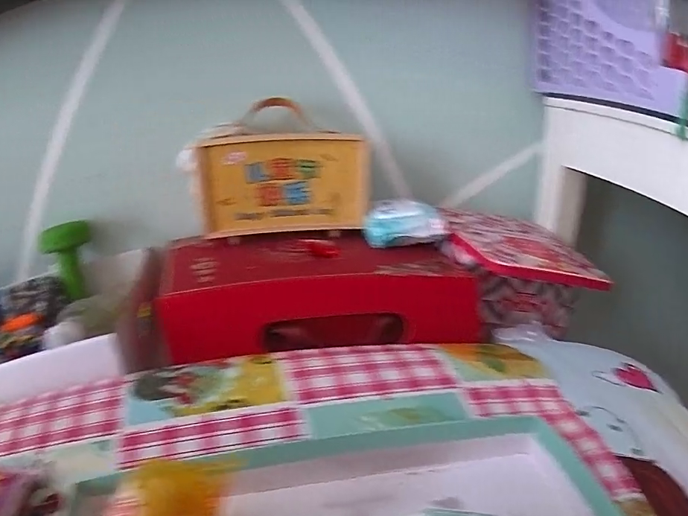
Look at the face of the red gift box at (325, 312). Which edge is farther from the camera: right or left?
right
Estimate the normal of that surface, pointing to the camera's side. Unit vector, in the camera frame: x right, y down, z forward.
x=0.28, y=-0.08, z=-0.96
